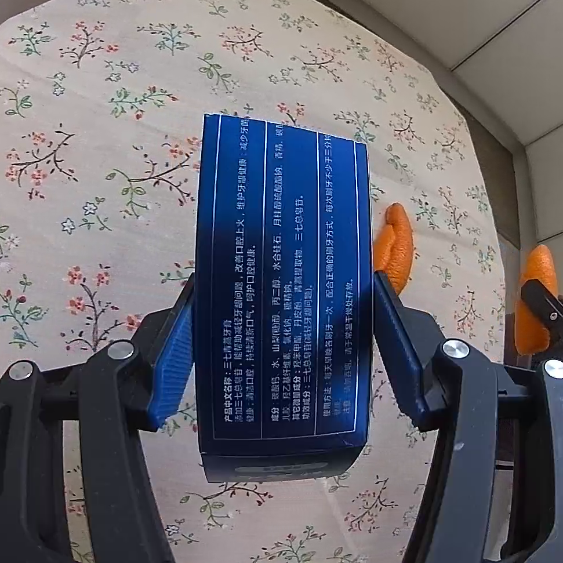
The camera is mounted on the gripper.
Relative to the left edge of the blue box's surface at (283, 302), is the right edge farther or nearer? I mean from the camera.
Farther.
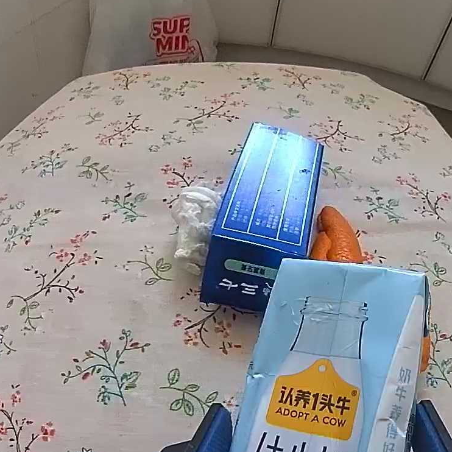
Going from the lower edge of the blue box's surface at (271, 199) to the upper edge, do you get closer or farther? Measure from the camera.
Farther.
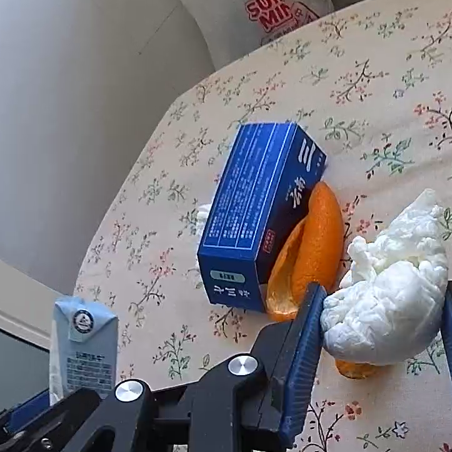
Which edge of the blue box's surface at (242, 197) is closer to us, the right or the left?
Right.
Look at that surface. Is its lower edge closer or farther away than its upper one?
Closer.
